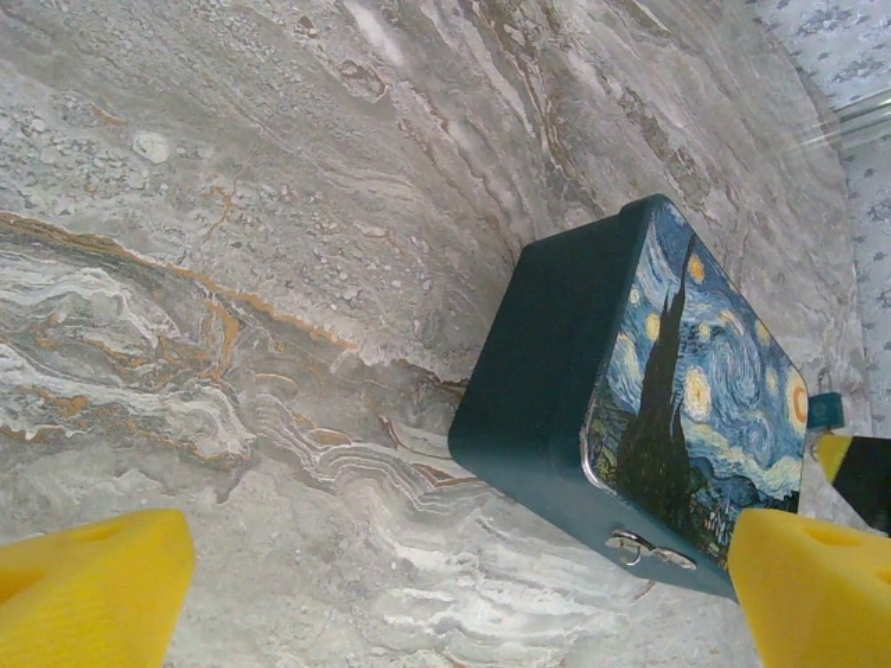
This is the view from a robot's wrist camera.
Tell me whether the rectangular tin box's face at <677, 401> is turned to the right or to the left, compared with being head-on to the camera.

Right.

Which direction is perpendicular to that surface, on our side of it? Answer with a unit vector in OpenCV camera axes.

x=0.61, y=-0.12, z=-0.78

